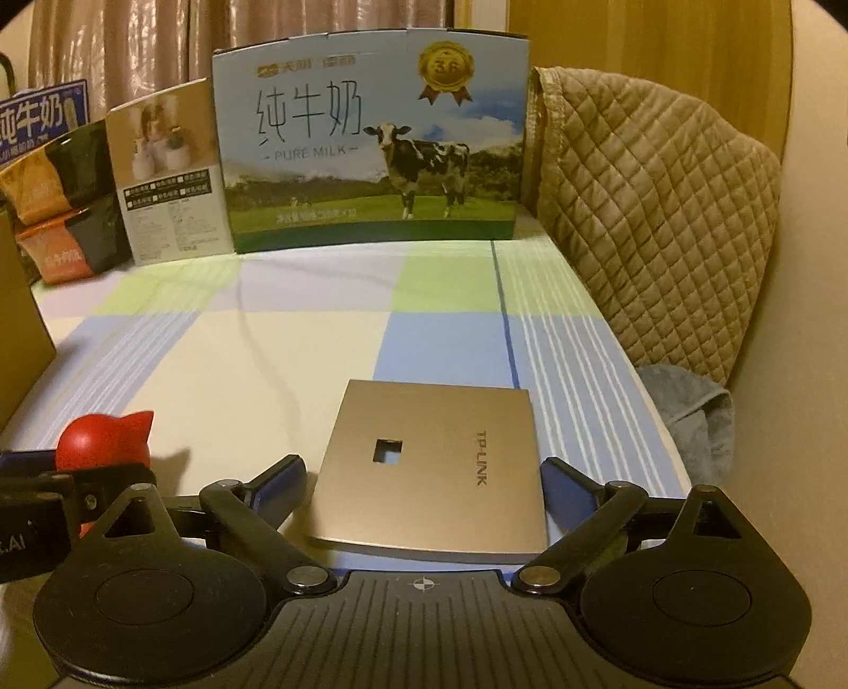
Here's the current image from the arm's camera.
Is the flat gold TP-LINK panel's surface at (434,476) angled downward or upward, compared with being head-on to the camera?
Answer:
up
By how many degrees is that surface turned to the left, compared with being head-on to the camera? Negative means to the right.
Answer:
-2
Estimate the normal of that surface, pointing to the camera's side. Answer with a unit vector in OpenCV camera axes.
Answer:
[0.01, -0.81, -0.59]
